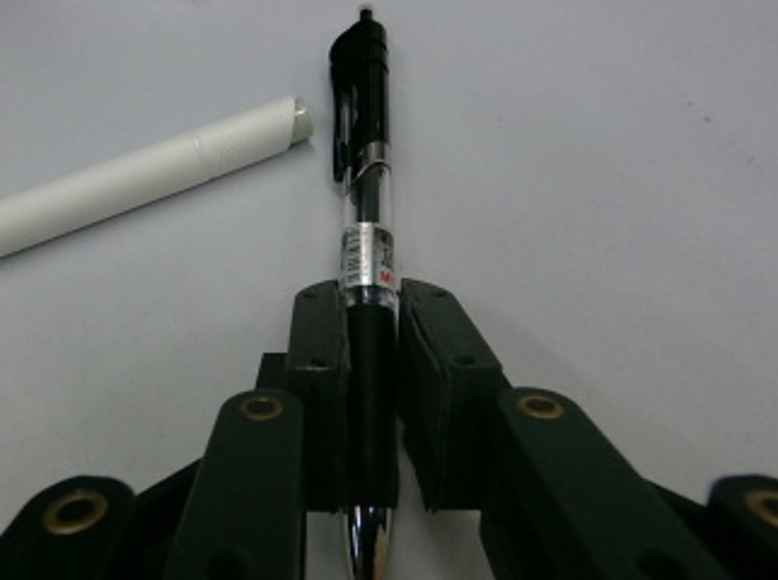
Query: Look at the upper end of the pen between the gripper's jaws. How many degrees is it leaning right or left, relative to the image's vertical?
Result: left by 2°
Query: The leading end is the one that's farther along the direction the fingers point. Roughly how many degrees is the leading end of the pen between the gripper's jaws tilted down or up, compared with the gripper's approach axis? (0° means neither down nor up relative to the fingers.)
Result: up by 47°
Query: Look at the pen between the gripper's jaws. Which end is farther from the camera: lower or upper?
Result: the upper end
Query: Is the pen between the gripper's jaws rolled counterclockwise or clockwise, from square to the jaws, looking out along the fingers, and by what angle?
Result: 0°
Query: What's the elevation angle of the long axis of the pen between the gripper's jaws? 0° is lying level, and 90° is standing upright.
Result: 1°
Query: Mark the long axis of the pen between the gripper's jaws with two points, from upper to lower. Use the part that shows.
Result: (356,6) and (378,579)
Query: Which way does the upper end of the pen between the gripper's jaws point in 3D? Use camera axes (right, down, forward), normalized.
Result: x=-0.05, y=-0.91, z=0.42
